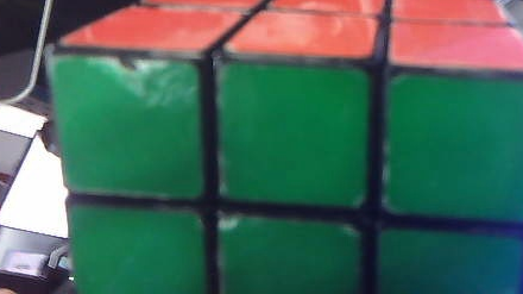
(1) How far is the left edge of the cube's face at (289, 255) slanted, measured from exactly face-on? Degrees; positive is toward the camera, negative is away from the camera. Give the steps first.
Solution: Normal (right, down, forward): x=-0.23, y=0.46, z=-0.85
Result: -13
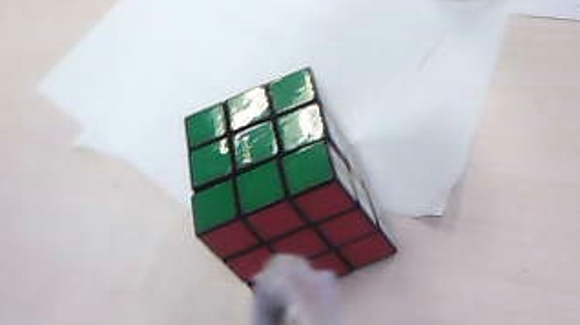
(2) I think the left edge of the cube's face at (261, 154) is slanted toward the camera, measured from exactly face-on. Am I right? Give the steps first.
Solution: Normal (right, down, forward): x=-0.39, y=-0.52, z=-0.76
Result: No
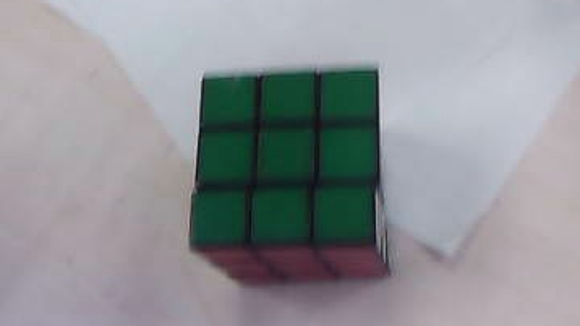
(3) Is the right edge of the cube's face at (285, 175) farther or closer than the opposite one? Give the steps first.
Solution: Normal (right, down, forward): x=-0.15, y=-0.33, z=-0.93
Result: Closer
